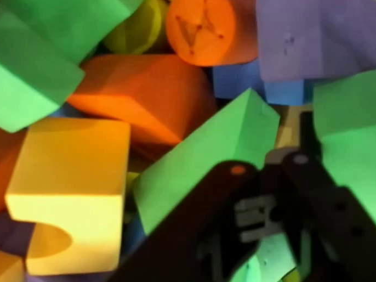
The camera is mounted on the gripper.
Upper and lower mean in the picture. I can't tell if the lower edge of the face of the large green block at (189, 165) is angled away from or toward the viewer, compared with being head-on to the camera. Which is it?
toward the viewer
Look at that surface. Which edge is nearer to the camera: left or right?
the right edge
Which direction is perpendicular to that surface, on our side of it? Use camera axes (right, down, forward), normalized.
[-0.64, -0.38, -0.67]
